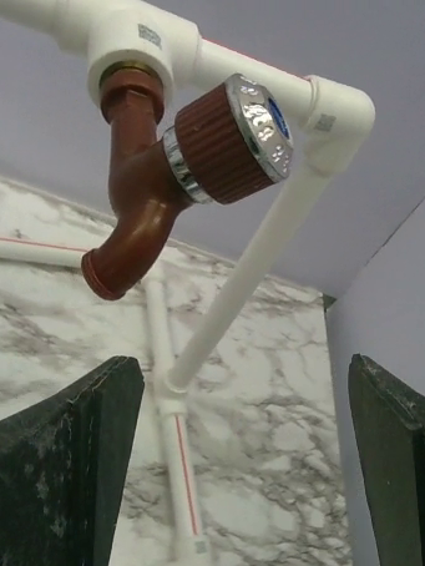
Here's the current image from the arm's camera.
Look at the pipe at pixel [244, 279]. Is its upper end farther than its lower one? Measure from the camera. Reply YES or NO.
NO
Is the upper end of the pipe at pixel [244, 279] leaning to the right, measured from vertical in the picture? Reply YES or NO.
YES
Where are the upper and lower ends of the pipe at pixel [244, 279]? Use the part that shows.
[316, 168] and [172, 390]
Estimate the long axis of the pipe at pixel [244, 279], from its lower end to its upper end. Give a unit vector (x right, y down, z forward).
(0.36, -0.63, -0.69)
